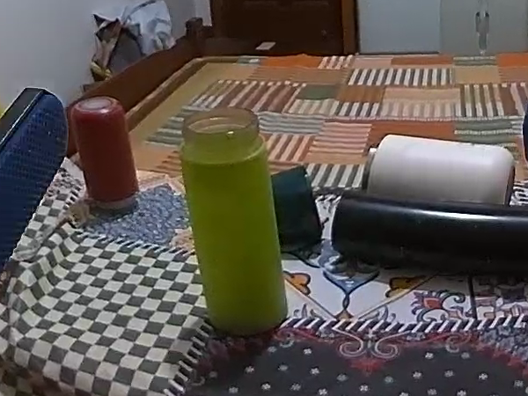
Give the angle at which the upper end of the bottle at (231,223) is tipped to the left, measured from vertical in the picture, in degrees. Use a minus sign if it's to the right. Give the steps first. Ends: upper (217,109); lower (247,335)
Result: 7
